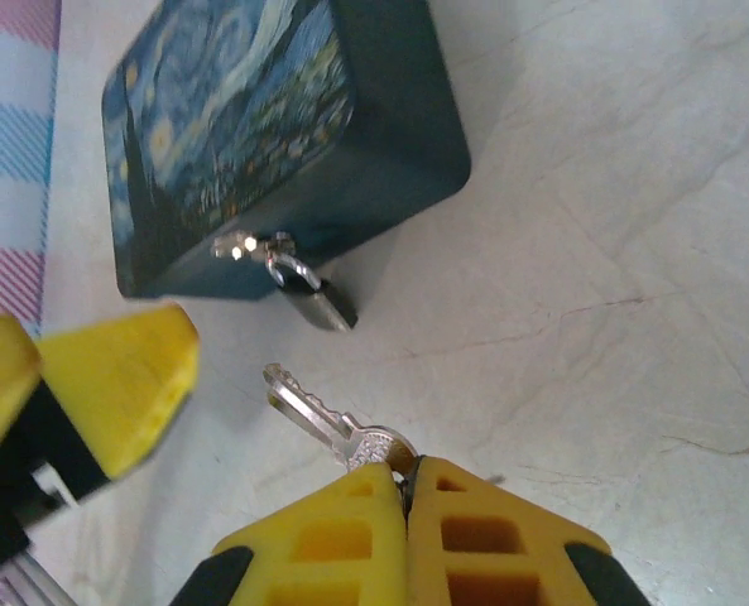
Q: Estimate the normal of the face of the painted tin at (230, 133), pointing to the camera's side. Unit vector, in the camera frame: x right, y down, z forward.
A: [-0.66, -0.04, -0.75]
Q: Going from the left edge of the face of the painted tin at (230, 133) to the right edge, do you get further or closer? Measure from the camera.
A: closer
